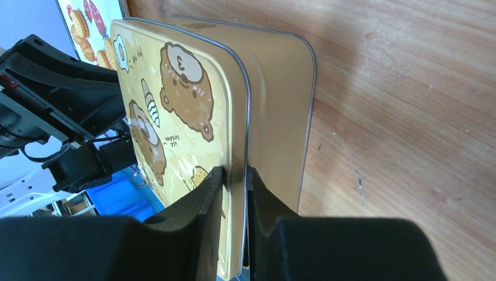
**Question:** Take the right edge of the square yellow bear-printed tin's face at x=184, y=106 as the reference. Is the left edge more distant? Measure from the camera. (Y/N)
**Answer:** Y

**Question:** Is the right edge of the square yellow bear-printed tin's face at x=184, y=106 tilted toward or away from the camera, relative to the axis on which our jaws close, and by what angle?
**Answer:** 47 degrees toward the camera

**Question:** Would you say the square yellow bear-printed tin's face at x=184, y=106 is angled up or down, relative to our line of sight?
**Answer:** Down

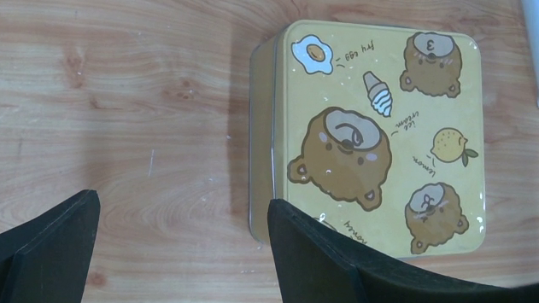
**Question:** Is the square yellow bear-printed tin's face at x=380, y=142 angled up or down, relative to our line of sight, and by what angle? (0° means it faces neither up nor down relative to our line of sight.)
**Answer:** 4 degrees up

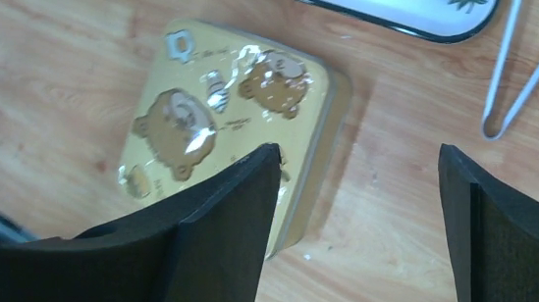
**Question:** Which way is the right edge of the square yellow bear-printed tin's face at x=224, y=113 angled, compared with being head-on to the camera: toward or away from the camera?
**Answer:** Toward the camera

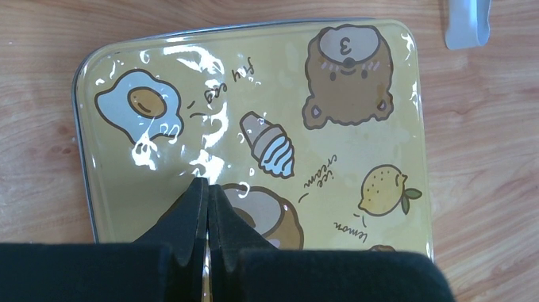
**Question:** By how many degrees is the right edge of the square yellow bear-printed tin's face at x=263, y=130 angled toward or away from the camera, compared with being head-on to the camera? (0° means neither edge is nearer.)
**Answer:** 31 degrees away from the camera

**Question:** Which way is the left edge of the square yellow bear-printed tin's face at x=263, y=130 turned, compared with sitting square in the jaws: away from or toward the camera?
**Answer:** Toward the camera

